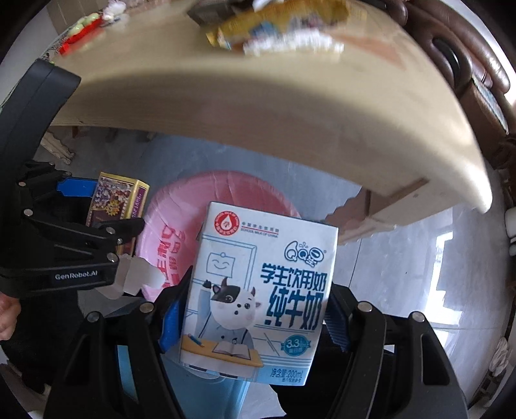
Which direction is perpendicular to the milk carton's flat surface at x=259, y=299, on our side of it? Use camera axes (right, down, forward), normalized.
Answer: x=0.05, y=-0.29, z=-0.95
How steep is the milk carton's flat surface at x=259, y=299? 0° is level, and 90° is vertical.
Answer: 2°
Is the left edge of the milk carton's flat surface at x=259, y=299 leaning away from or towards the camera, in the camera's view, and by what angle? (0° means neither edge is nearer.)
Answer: Towards the camera by 4°
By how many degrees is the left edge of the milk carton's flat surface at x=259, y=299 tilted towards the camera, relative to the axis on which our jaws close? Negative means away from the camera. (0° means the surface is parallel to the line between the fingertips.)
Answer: 2
